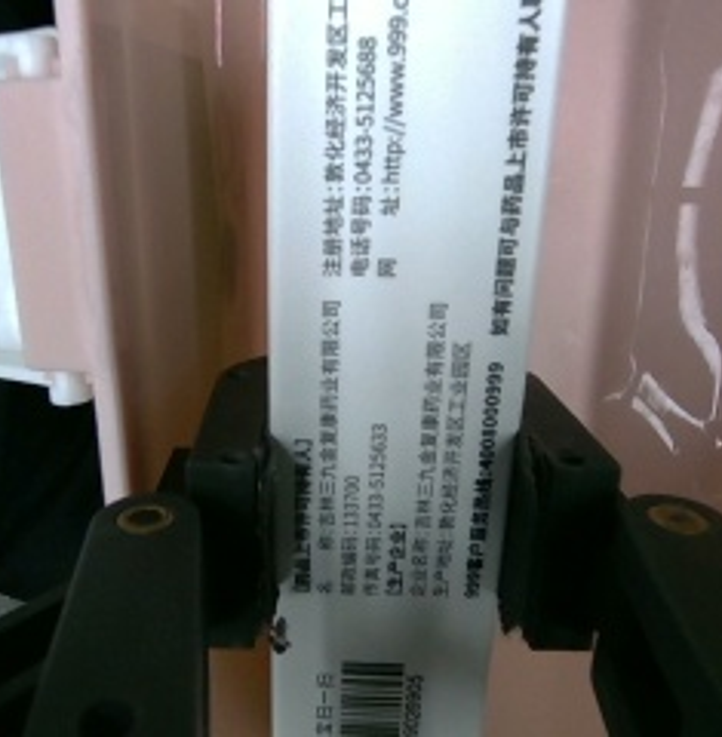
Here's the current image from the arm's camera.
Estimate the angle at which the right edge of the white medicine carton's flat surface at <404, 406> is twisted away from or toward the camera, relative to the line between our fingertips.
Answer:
toward the camera by 1 degree
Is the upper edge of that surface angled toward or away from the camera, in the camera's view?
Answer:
toward the camera
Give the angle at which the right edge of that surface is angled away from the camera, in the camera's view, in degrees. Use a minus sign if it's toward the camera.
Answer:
7
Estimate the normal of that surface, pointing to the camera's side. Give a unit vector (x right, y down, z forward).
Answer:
x=0.05, y=0.27, z=-0.96
